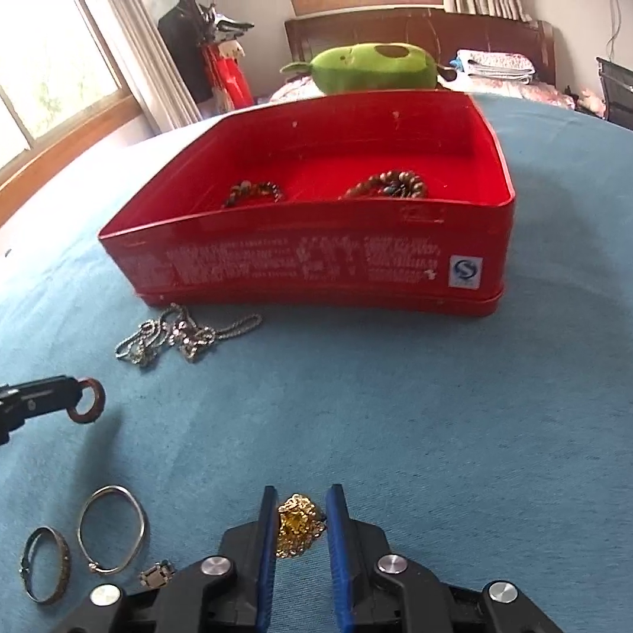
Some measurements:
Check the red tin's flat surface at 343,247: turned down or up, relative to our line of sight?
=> down
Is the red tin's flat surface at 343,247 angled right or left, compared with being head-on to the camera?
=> left
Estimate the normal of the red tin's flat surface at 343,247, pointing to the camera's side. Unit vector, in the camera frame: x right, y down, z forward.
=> x=-0.25, y=0.72, z=-0.65
